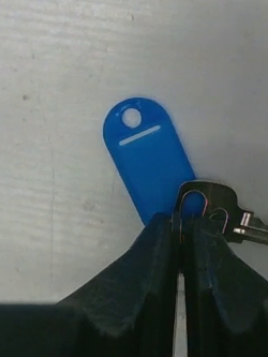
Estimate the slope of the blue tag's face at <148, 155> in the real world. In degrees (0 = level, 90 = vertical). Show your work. Normal (right, down, forward): x=-0.09, y=0.18, z=-0.98
Up: x=-0.08, y=0.25, z=-0.96
Result: 4°.
